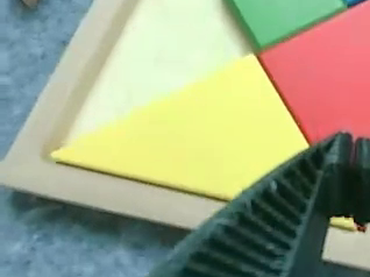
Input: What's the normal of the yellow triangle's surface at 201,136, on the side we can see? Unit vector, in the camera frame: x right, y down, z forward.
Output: (-0.26, -0.33, -0.91)
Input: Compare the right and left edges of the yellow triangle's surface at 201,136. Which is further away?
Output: Left
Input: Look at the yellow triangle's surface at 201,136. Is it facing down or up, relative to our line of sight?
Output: Up
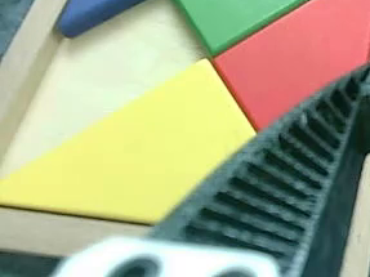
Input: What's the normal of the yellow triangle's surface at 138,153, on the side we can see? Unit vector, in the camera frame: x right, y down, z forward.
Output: (-0.27, -0.32, -0.91)
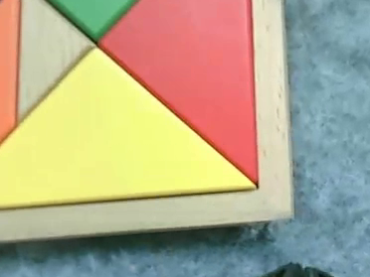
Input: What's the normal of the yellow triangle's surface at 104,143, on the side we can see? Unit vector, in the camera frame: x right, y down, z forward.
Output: (-0.34, -0.27, -0.90)
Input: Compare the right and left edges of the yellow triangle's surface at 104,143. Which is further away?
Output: Left
